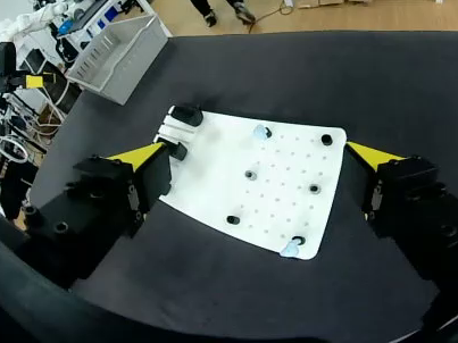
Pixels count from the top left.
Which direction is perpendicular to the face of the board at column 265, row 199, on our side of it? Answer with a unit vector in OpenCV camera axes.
x=-0.48, y=-0.30, z=-0.83
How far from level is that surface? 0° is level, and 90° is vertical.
1 deg
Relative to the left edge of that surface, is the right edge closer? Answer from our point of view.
yes
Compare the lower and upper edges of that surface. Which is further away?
upper
